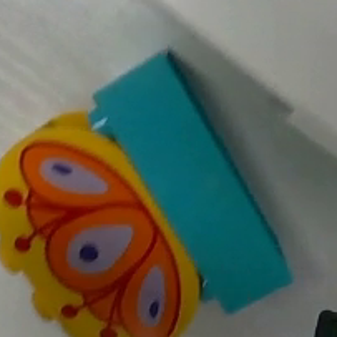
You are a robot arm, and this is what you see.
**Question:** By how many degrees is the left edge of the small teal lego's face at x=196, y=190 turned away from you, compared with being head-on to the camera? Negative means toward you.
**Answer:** -2

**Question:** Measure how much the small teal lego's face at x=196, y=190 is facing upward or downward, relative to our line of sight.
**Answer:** 13° down

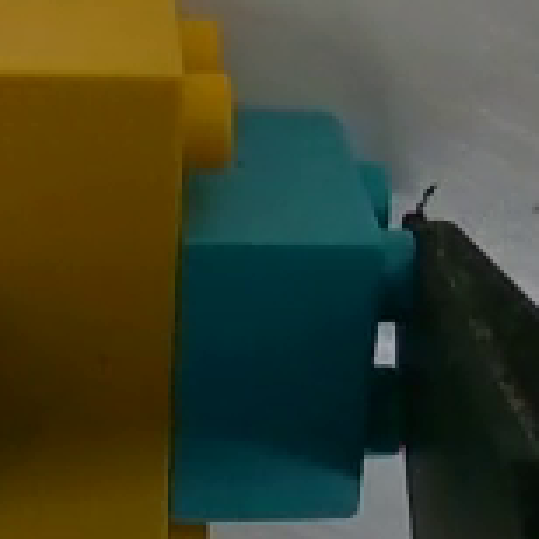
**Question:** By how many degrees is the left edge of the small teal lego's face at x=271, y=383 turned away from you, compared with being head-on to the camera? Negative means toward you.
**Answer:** -7

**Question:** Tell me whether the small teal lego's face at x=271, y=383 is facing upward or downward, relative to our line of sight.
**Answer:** down

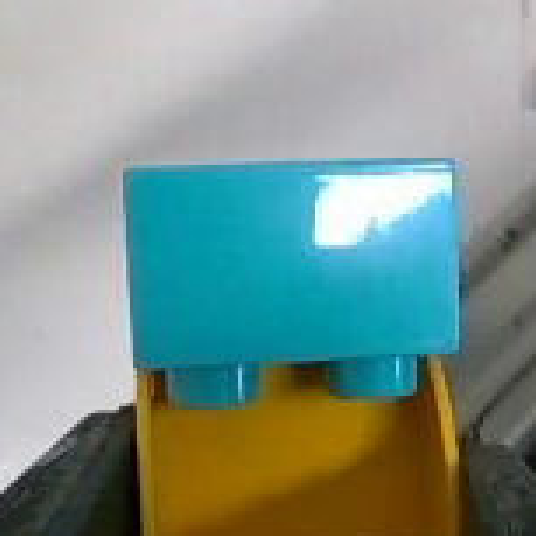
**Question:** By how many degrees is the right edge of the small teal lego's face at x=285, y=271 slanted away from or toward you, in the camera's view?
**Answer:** 6° away

